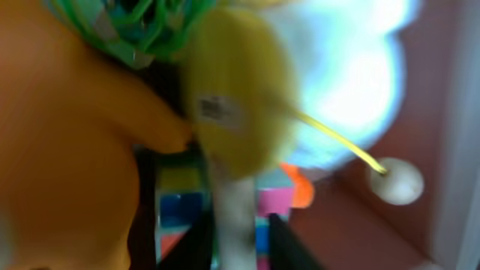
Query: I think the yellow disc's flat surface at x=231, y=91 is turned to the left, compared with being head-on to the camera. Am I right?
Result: yes
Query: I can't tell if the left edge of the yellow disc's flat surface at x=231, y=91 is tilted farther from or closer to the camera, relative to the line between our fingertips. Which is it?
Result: farther from the camera
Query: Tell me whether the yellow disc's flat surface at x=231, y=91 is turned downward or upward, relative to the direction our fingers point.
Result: upward
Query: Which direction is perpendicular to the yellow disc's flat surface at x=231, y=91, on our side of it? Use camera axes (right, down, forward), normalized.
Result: x=-0.48, y=0.22, z=-0.85
